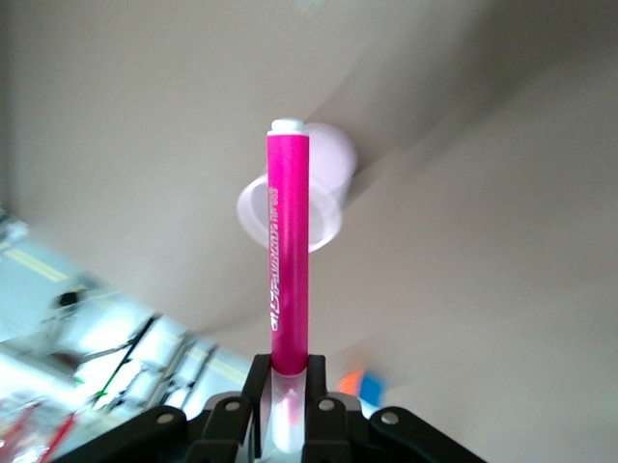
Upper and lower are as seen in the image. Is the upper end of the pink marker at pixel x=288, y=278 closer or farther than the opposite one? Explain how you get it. Ends: upper x=286, y=119; lower x=290, y=452
Axis, lower to upper (right, down, forward): (0.01, -0.95, -0.32)
Result: Closer.
